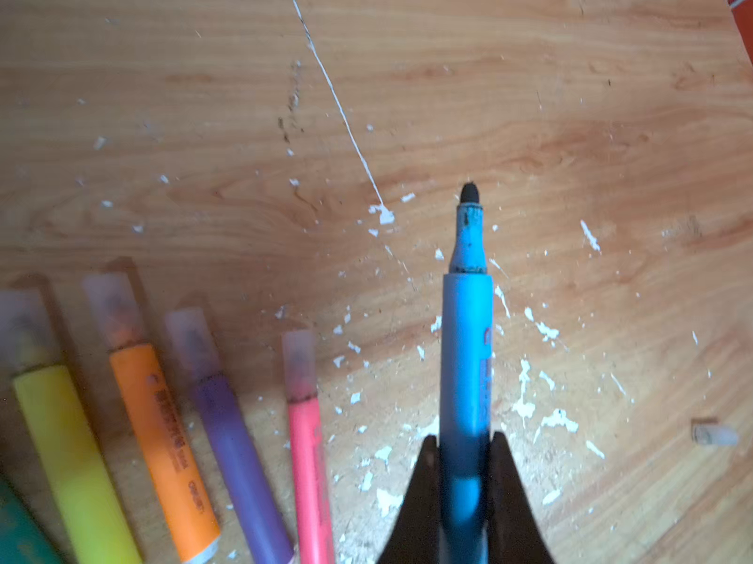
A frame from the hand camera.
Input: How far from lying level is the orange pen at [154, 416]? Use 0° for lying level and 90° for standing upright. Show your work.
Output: Ends: upper [102, 274]; lower [207, 561]
Axis, lower to upper (right, down, forward): (-0.39, -0.91, 0.13)
Up: (0.10, -0.16, -0.98)
Result: 1°.
